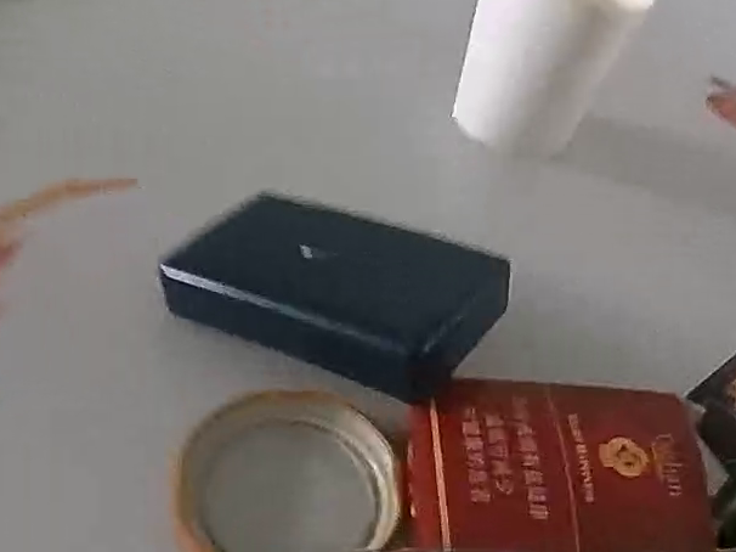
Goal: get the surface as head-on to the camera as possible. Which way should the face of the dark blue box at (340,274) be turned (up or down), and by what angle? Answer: turn it 59° down
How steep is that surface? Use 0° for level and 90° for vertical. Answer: 14°
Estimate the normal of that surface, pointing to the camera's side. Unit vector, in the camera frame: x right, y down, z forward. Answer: (0.05, -0.85, -0.52)
